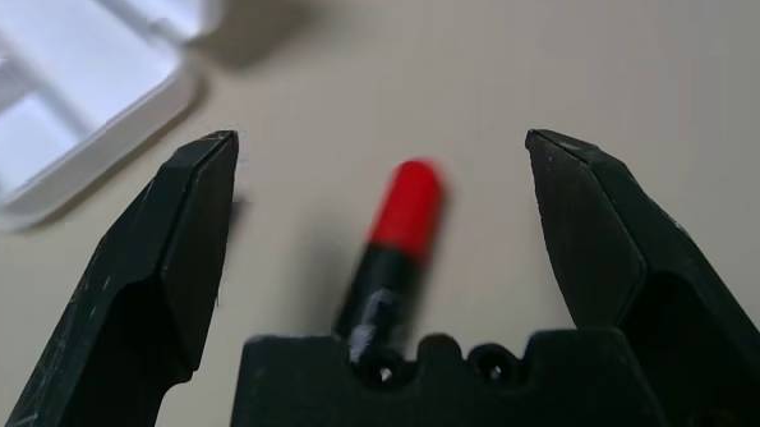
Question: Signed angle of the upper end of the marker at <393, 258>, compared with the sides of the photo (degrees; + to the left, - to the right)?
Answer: -23

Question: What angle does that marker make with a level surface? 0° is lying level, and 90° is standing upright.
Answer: 3 degrees

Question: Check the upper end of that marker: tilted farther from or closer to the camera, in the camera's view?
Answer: farther

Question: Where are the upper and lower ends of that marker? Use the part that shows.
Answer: <432, 163> and <350, 360>

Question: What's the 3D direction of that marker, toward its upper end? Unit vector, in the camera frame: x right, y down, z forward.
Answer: x=0.38, y=-0.81, z=0.44

